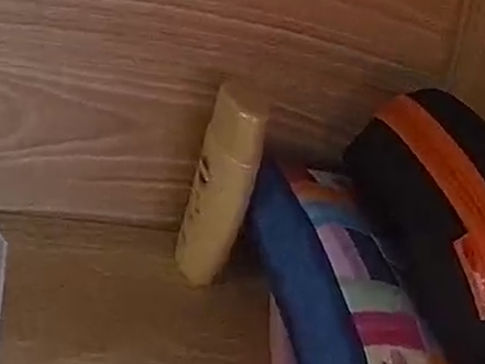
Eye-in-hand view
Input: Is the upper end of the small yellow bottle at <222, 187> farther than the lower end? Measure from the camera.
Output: no
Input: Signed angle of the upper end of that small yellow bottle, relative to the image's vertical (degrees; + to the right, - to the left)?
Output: 17
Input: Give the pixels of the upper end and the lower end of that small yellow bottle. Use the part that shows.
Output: <248, 87> and <189, 285>
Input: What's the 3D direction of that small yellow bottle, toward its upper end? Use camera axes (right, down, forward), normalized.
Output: (0.30, -0.84, -0.46)
